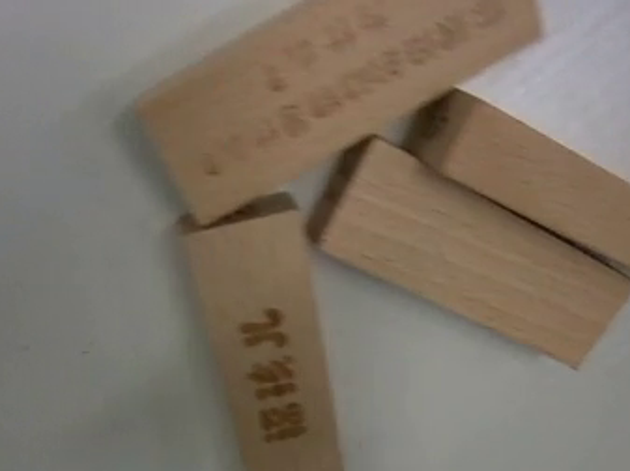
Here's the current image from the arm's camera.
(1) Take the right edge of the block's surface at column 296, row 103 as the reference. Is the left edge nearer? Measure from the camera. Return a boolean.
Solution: True
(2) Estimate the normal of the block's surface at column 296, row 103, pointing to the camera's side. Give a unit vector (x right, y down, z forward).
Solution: [0.17, 0.25, -0.95]
